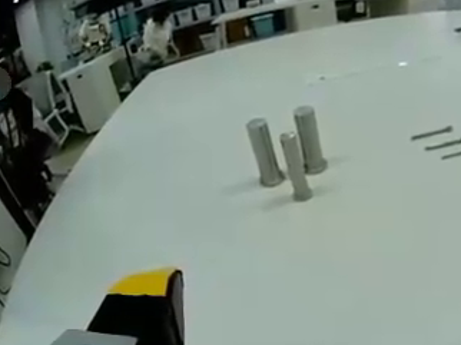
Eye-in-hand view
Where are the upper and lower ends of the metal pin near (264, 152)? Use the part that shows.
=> (255, 119) and (274, 186)
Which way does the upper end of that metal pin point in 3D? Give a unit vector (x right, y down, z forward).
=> x=-0.30, y=-0.82, z=-0.49
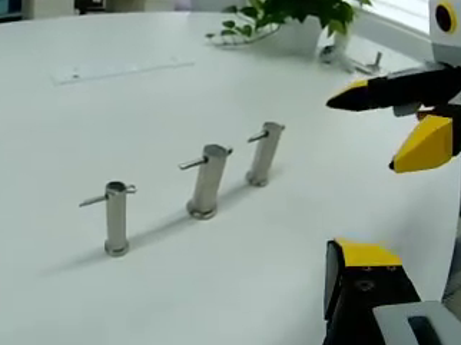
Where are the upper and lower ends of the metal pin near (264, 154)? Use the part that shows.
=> (273, 122) and (254, 185)
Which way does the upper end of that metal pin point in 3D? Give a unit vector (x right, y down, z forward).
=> x=0.21, y=-0.80, z=-0.56
